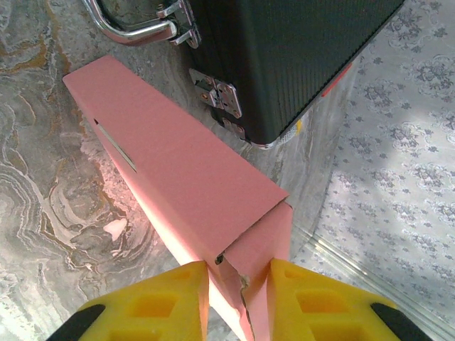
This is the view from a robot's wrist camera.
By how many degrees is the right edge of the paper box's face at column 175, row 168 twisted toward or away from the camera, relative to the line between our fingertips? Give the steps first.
Normal (right, down, forward): x=-0.09, y=-0.61, z=-0.79
Line between the fingertips: x=1.00, y=0.00, z=-0.03
Result: Toward the camera by 4°.
